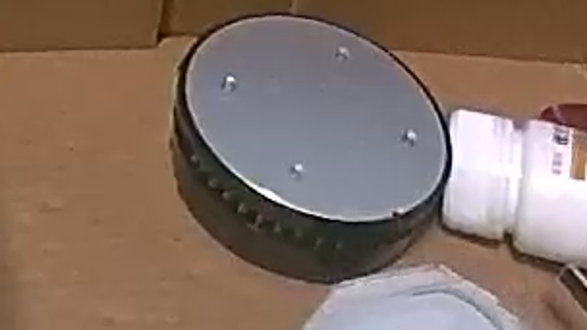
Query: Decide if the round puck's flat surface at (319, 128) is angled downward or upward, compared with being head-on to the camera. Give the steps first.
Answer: Normal (right, down, forward): x=0.24, y=-0.58, z=-0.78
Result: upward
